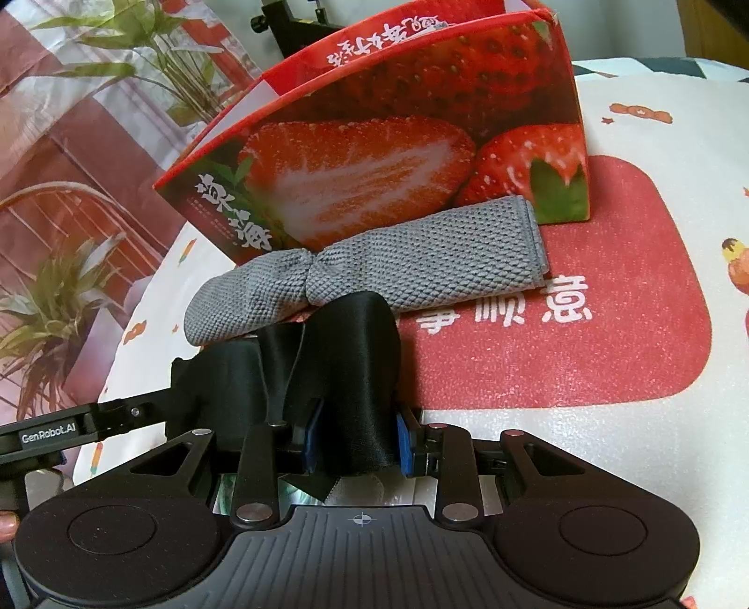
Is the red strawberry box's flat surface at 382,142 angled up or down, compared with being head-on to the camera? Down.
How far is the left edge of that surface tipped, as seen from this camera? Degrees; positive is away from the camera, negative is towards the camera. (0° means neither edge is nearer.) 14
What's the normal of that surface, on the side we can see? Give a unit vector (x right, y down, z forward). (-0.23, 0.84, -0.50)
